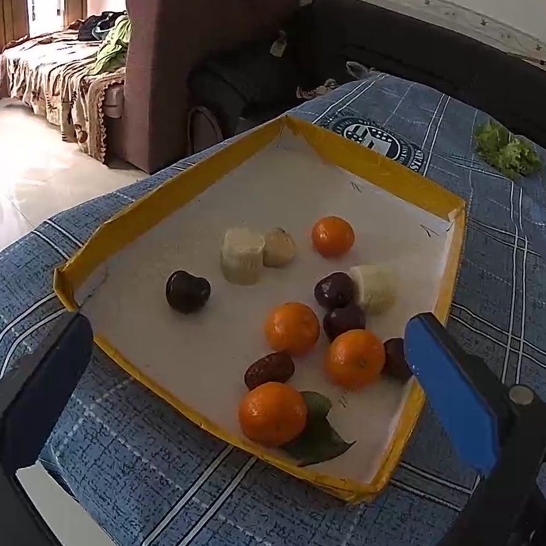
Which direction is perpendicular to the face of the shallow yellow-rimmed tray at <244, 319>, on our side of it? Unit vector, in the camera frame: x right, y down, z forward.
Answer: [0.20, -0.63, -0.75]
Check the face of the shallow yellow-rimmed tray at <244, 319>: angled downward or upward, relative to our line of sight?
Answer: up
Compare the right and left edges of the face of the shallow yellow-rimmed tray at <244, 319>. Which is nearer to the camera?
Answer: left
